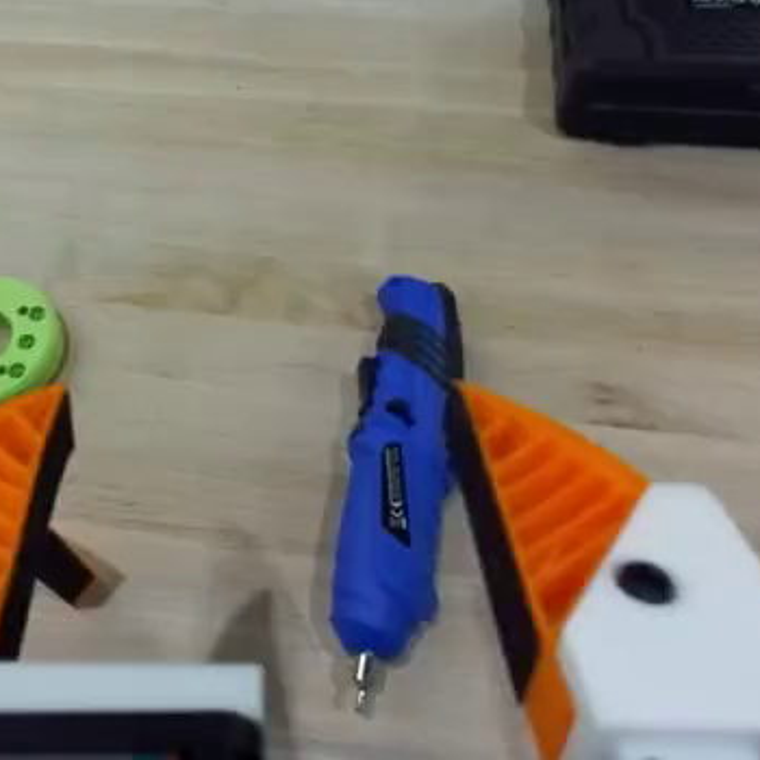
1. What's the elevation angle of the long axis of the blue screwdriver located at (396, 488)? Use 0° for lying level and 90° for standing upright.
1 degree
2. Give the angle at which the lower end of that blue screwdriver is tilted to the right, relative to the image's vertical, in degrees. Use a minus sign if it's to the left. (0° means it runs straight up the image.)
-8
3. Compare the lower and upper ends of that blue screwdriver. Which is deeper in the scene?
the upper end
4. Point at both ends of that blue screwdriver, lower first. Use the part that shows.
(364, 714) and (425, 278)
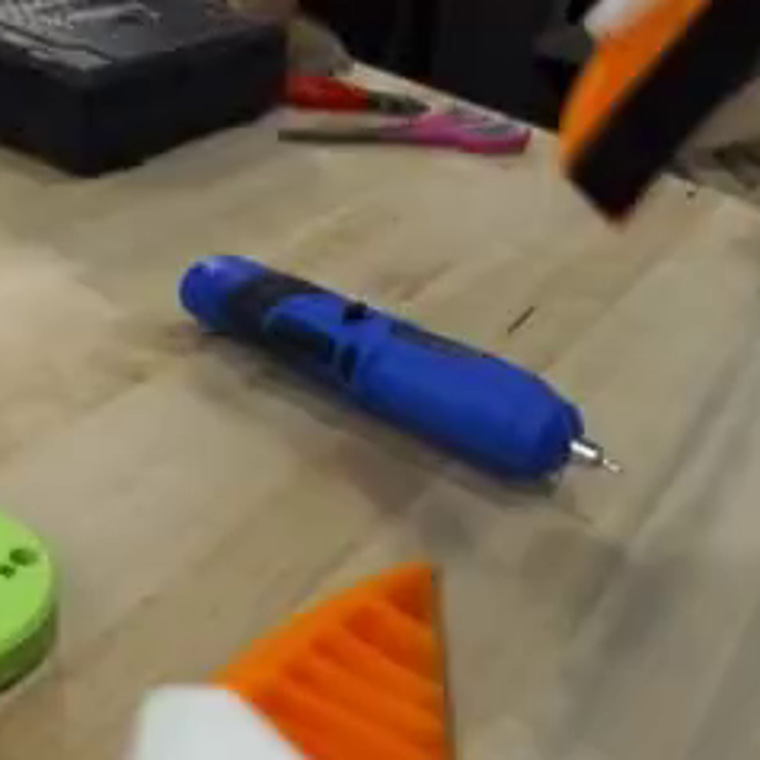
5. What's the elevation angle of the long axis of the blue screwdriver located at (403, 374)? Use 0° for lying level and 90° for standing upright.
1 degree
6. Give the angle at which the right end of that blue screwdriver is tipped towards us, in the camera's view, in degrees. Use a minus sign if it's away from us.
22
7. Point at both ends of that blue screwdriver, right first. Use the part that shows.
(617, 471) and (185, 274)
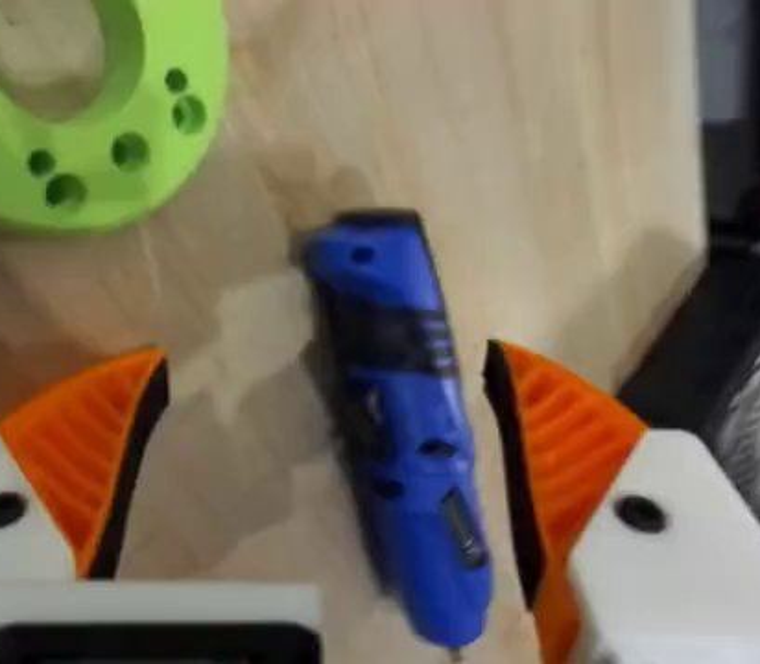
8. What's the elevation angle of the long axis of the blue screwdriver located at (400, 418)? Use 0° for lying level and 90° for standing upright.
4 degrees
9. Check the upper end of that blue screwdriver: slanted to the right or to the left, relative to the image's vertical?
to the left
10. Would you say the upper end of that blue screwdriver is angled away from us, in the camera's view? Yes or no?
no
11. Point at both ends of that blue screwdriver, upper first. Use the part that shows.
(359, 209) and (447, 650)
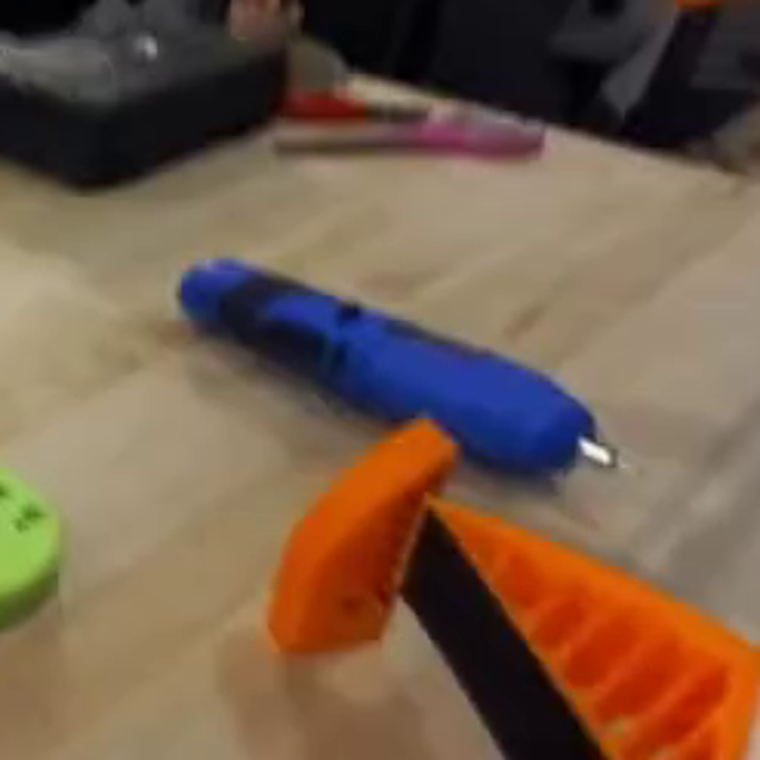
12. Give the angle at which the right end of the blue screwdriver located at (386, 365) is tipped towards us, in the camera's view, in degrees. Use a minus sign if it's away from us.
23
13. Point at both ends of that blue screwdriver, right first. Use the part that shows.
(615, 465) and (183, 277)
